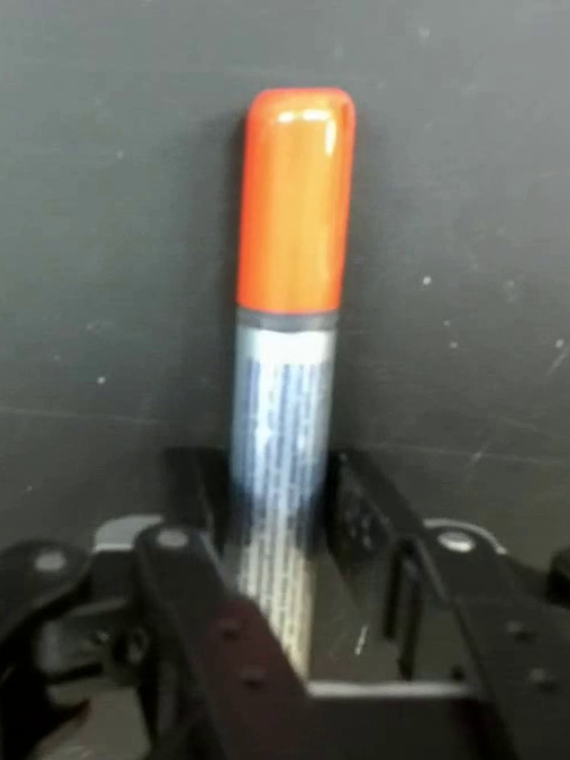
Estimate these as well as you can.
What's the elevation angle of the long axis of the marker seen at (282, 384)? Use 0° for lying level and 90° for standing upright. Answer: 0 degrees.
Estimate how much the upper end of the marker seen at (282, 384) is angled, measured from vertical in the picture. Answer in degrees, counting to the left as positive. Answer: -3
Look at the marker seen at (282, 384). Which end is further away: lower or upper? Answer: The lower end.
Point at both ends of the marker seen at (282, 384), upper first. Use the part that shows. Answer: (297, 88) and (267, 671)
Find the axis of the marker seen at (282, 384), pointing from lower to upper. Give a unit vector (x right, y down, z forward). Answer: [0.04, -0.95, -0.30]
